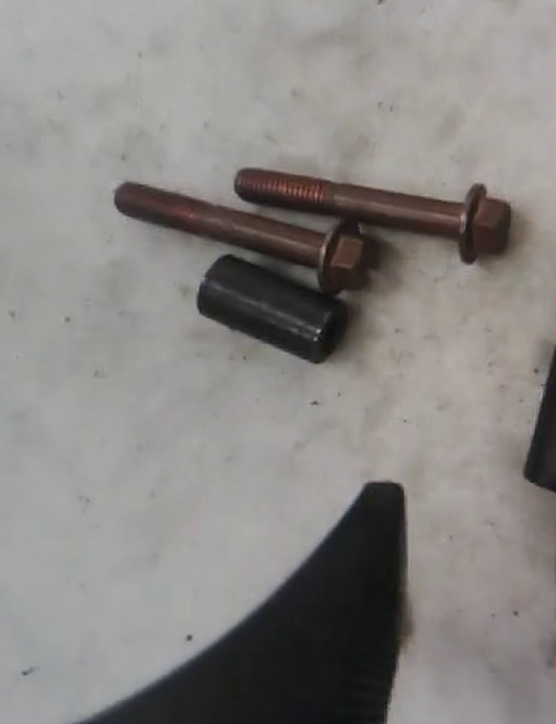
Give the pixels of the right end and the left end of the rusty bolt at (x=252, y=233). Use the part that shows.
(x=374, y=268) and (x=115, y=193)

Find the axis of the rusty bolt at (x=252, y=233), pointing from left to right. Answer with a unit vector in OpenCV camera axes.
[0.82, 0.29, -0.50]

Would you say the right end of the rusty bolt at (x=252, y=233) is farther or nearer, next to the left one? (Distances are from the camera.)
Nearer

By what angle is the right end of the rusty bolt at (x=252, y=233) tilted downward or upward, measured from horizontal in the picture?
Down by 16 deg

